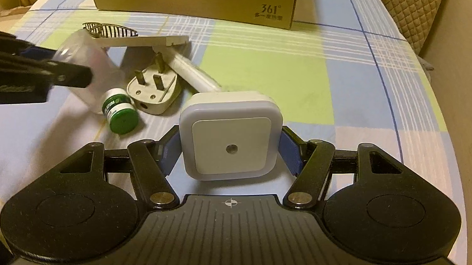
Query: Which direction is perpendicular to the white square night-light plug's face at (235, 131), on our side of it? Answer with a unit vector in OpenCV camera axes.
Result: [0.13, 0.56, -0.82]
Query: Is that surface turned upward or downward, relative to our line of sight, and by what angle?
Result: Down by 34 deg.
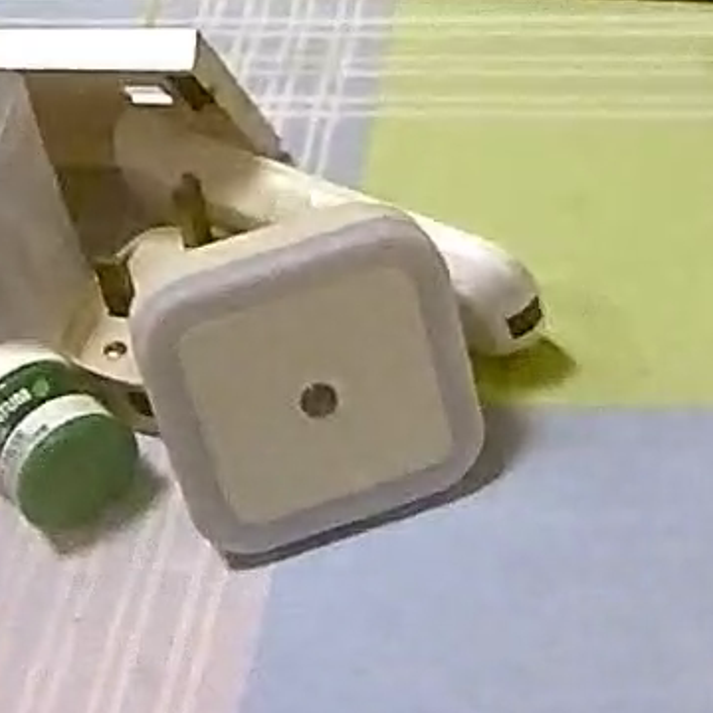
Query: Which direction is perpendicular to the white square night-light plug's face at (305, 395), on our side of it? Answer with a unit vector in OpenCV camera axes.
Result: [0.24, 0.44, -0.86]
